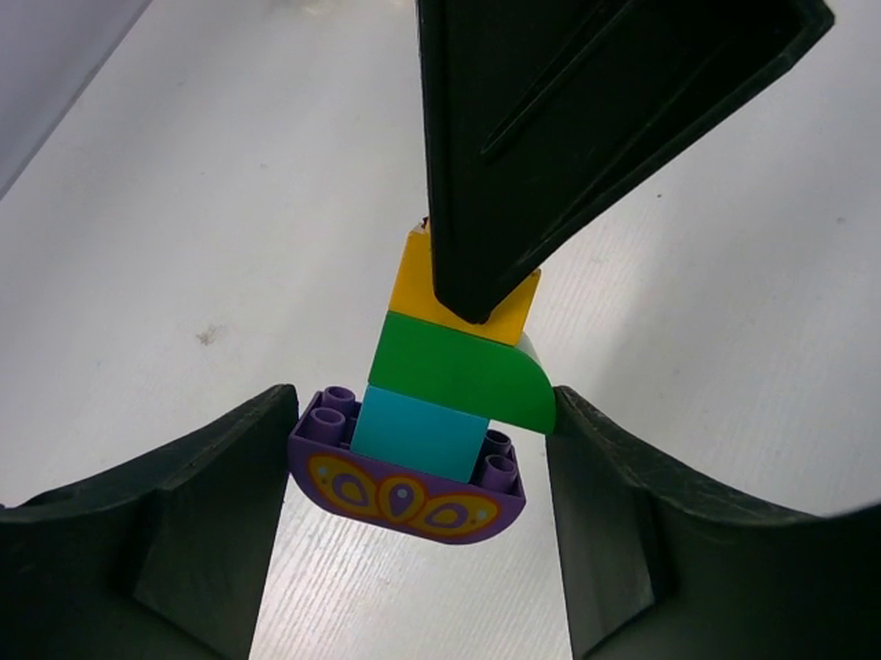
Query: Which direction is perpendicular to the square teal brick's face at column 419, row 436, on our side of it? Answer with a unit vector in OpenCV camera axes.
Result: (-0.06, 0.29, -0.95)
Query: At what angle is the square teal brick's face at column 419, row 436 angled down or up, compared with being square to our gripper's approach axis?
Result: 33 deg up.
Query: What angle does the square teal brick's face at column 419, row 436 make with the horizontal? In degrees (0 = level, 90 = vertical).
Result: 35 deg.
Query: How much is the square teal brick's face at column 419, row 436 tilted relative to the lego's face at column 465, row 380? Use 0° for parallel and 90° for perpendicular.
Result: 1 deg.
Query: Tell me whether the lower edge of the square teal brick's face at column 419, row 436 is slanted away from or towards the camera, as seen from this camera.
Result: Away.
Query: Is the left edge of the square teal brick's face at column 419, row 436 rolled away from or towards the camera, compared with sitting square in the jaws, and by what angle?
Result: 4 deg away.
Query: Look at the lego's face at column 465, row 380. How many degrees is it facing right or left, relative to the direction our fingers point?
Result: 3 deg left.
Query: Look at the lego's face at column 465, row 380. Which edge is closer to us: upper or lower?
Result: Upper.
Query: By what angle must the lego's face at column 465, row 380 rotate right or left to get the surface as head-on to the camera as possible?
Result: 0 deg.
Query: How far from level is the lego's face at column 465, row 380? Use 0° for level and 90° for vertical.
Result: 36 deg.
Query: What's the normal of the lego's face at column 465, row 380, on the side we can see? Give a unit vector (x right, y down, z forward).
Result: (-0.05, 0.30, -0.95)
